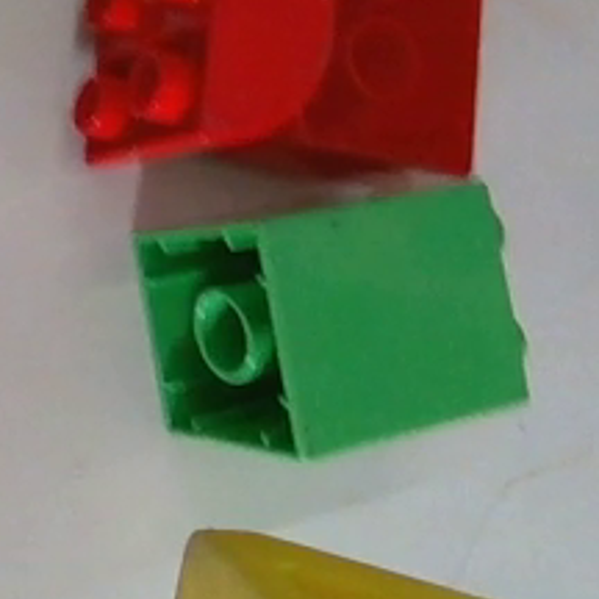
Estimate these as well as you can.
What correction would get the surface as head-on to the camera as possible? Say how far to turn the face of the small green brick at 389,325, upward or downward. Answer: Turn it downward by 1 degree.
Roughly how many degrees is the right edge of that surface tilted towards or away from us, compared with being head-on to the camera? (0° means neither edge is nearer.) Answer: Away from us by 41 degrees.
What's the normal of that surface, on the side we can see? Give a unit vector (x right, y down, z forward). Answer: x=0.60, y=-0.03, z=-0.80
